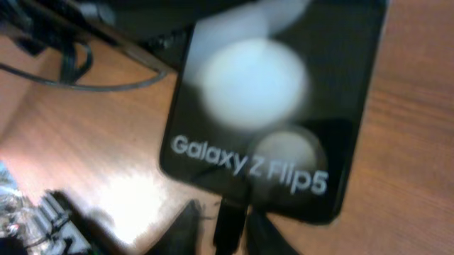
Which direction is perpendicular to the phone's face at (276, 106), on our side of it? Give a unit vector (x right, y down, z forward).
(-0.30, -0.13, -0.94)
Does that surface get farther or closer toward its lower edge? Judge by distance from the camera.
Closer.
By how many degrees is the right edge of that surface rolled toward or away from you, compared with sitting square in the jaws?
18 deg toward me.
